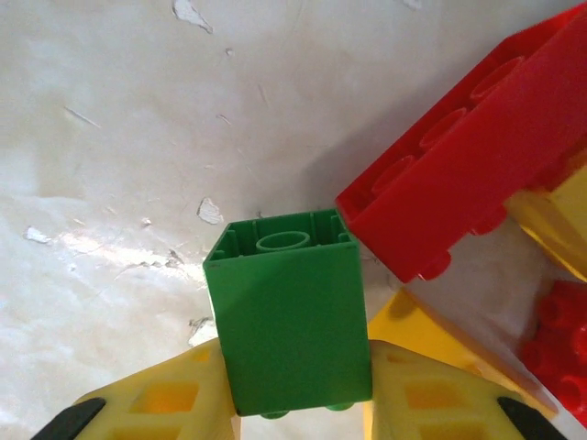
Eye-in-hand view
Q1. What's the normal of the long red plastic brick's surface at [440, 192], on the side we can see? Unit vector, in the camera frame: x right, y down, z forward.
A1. x=-0.07, y=0.23, z=-0.97

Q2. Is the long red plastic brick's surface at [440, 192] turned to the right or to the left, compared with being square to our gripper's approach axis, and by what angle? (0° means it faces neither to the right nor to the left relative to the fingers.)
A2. to the left by 5 degrees

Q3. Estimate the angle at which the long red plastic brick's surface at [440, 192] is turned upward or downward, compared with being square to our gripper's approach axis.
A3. upward by 12 degrees

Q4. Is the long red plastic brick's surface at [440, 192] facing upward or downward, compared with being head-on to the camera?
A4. downward

